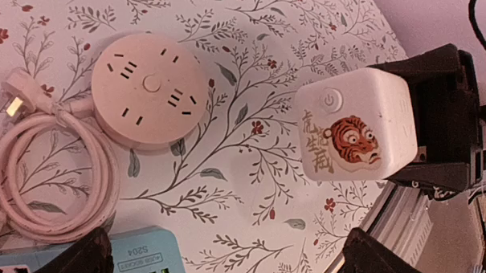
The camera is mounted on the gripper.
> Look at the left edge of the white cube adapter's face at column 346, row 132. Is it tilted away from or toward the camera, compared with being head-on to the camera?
away from the camera
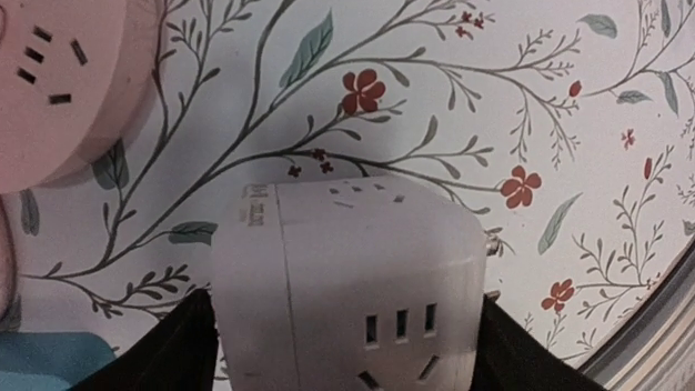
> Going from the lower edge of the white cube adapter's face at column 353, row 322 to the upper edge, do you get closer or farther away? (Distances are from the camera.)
closer
